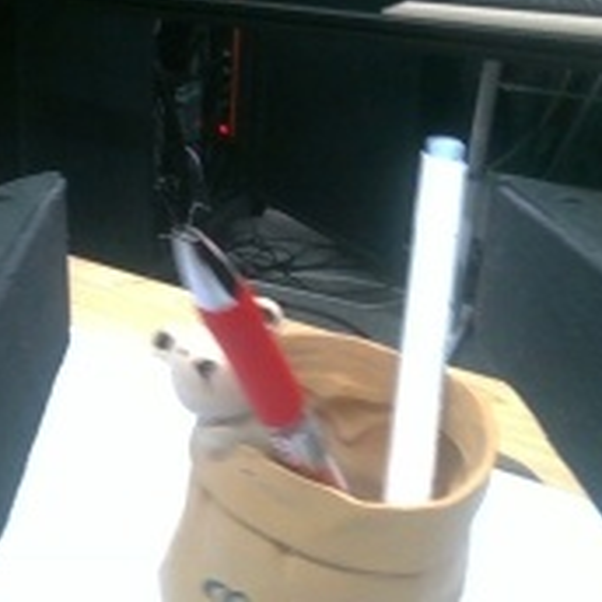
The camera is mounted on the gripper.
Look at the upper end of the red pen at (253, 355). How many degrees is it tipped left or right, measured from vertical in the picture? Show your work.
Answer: Ends: upper (185, 224); lower (328, 497)
Result: 28 degrees left.
